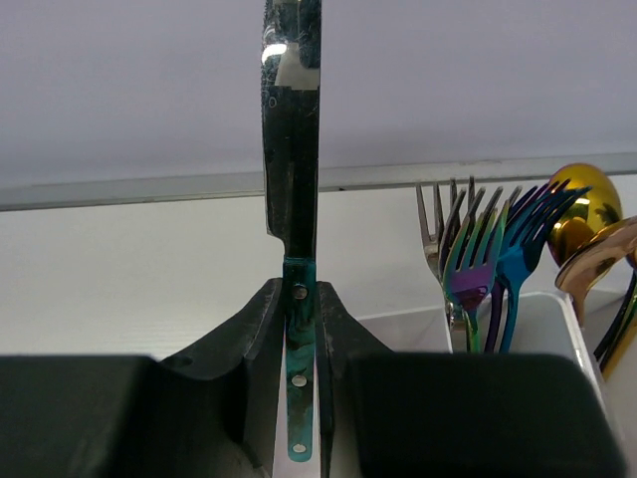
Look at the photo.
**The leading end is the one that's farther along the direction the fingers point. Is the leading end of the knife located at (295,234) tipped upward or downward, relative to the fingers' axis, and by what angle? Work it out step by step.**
Ends: upper (288,0); lower (303,461)
Axis, lower to upper (right, down, forward): x=0.00, y=-0.92, z=-0.40
Fingers: x=0.00, y=-0.76, z=0.65
Result: upward by 64°

